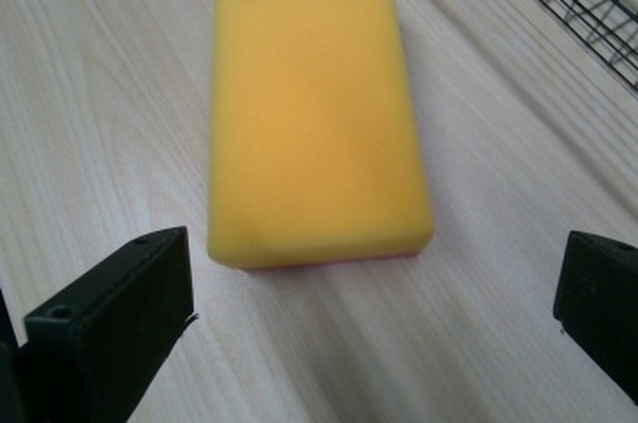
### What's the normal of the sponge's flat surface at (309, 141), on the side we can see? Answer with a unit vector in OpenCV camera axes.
x=-0.10, y=-0.26, z=-0.96

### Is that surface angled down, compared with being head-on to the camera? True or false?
false

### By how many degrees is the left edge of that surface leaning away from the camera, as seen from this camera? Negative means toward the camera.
8

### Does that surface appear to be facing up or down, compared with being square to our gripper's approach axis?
up

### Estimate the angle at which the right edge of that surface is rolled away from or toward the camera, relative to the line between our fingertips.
4° toward

